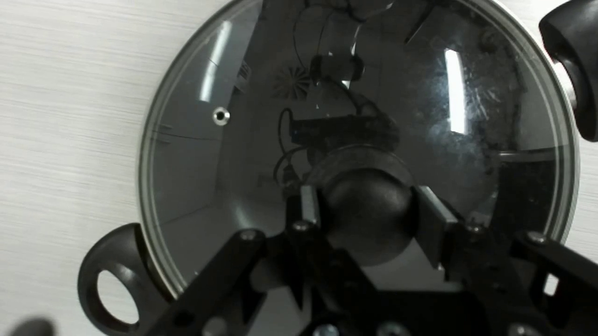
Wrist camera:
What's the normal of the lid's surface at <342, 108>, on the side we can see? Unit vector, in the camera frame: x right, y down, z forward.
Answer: x=-0.03, y=0.18, z=-0.98
